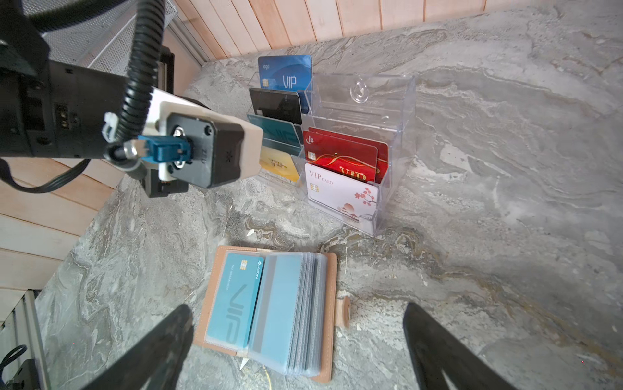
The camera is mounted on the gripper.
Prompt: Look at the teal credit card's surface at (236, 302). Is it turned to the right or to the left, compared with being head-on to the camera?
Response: left

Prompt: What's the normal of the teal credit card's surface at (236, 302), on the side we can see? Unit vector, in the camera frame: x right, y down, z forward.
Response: x=-0.33, y=-0.42, z=-0.84

